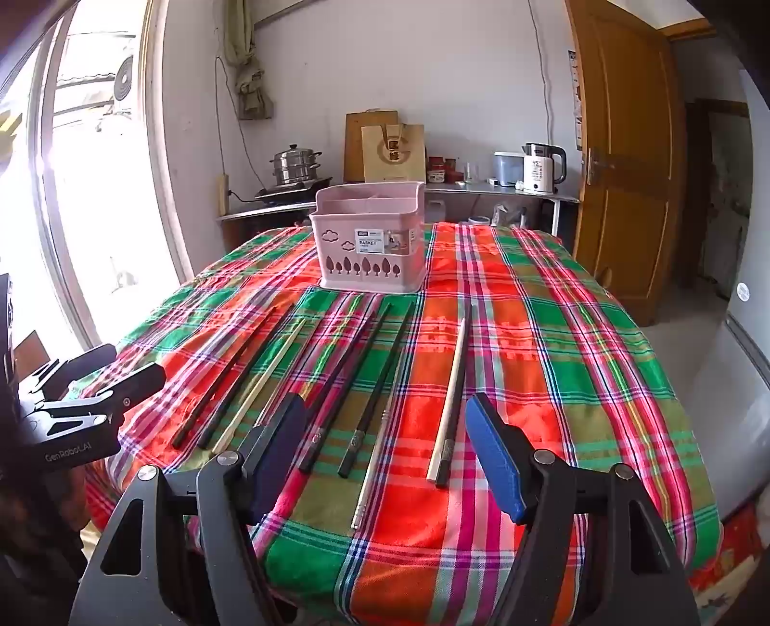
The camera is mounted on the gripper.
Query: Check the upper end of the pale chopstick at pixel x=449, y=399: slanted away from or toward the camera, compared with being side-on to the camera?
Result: Away
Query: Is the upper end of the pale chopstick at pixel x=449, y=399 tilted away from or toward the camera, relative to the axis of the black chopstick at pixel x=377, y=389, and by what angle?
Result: Toward by 1°
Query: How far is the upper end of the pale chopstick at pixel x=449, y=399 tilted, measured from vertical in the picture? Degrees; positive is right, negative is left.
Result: 12
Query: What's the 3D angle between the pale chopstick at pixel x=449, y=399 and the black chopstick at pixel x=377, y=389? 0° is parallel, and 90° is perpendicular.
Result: 2°
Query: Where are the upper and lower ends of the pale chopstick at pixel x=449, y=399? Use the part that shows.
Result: x=464, y=316 and x=430, y=481
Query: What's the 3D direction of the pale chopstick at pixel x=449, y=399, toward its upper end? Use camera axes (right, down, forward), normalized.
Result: [0.30, -0.52, 0.80]
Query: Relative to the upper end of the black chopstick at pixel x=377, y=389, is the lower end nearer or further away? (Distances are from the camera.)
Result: Nearer
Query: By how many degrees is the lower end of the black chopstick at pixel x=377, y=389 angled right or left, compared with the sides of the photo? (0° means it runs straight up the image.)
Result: Left by 22°
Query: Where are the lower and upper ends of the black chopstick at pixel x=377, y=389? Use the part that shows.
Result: x=341, y=476 and x=412, y=301
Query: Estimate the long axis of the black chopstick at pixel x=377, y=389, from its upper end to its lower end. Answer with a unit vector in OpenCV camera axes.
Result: [-0.27, 0.51, -0.82]
